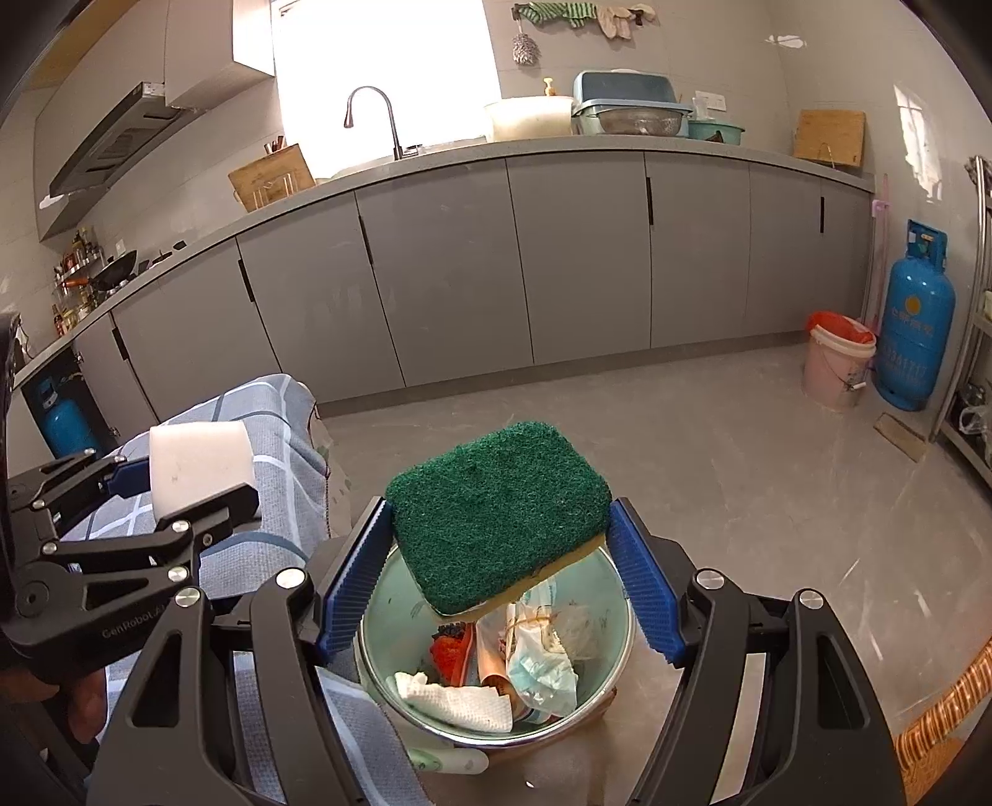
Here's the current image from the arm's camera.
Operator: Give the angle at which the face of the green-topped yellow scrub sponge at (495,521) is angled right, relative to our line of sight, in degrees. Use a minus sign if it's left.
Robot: -4
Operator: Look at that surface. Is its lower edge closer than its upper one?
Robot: Yes
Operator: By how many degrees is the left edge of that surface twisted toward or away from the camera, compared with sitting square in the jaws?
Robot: Away from the camera by 3 deg
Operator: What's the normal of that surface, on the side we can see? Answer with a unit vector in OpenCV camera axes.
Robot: x=-0.05, y=-0.72, z=-0.69
